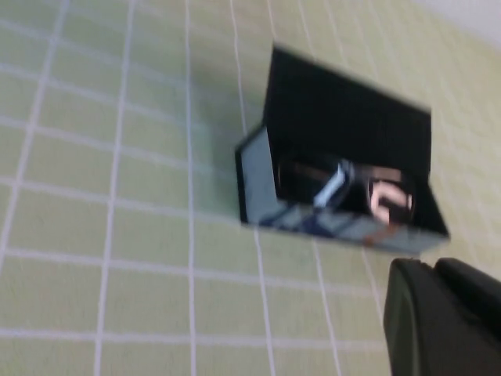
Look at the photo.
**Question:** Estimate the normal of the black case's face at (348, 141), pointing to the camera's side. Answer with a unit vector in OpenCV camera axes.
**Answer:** [0.47, -0.17, -0.86]

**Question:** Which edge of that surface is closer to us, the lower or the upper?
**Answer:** Lower

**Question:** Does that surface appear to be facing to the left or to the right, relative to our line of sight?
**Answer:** Right

